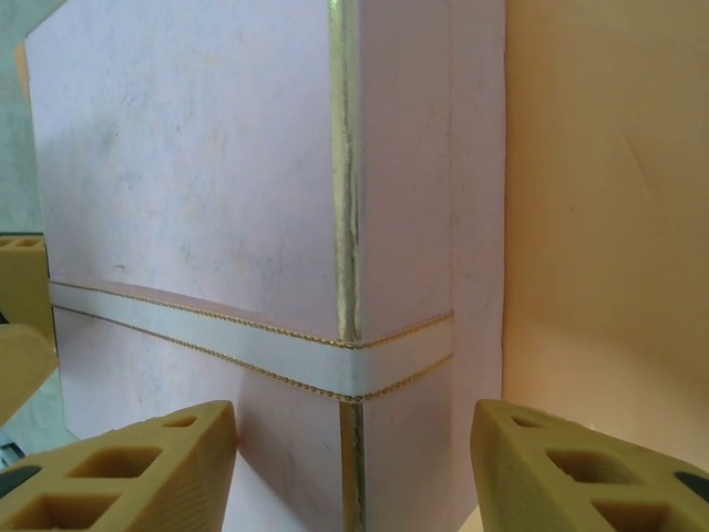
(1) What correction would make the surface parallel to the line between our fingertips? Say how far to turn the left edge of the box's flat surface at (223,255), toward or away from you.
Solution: Turn it toward me by 39°.
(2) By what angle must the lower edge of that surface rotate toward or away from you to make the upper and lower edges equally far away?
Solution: Turn it toward me by 9°.
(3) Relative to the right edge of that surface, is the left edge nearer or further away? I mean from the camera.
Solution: Further away.
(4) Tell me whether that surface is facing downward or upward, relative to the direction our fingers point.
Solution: Upward.
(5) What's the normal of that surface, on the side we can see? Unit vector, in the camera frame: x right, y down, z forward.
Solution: [-0.63, 0.10, -0.77]
